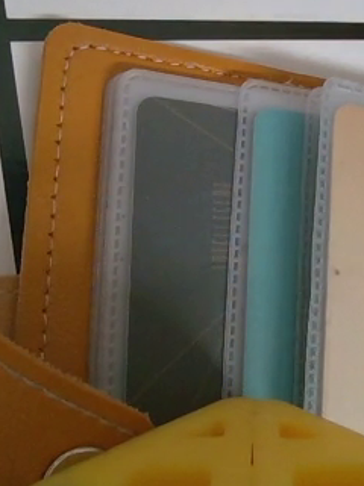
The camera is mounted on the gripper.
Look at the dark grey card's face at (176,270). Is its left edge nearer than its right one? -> yes
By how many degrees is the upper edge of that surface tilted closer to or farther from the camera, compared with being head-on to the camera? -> farther by 2°
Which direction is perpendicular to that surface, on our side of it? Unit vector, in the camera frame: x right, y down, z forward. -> x=0.22, y=-0.08, z=-0.97
